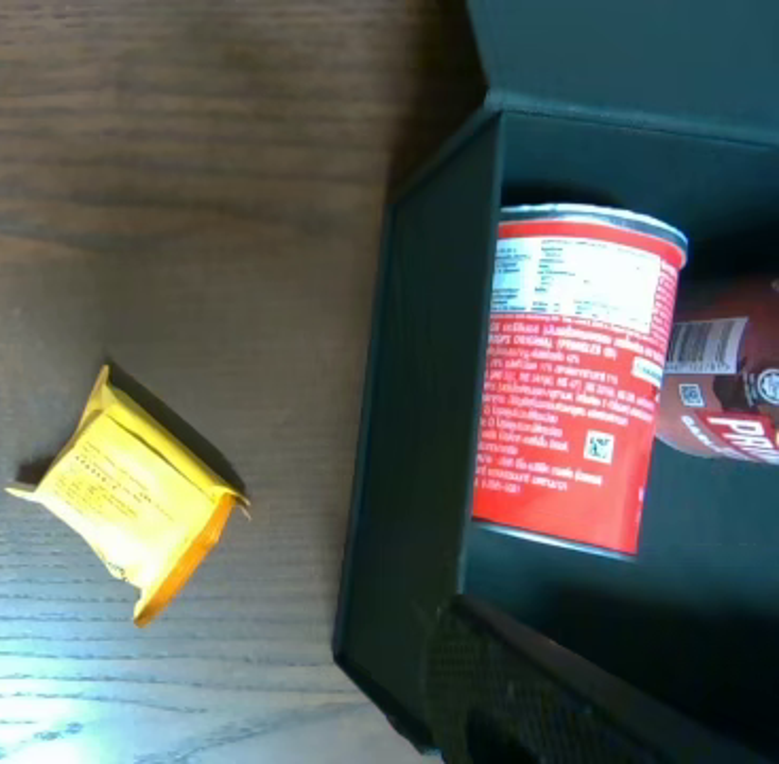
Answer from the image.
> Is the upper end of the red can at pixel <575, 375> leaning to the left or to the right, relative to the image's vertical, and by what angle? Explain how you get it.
Ends: upper <600, 204>; lower <550, 540>
Result: 8 deg right
